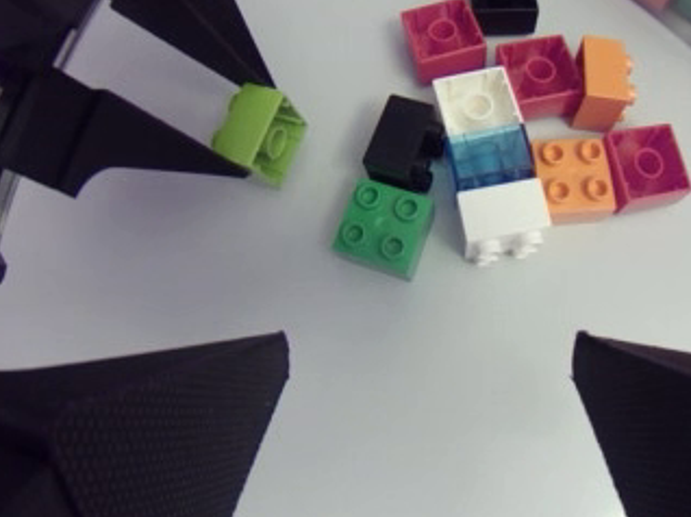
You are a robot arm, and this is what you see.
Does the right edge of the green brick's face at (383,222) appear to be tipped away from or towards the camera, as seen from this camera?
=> Towards the camera
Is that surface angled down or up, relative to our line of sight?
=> Up
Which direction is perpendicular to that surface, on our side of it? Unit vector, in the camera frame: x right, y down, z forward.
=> (-0.22, -0.20, -0.96)
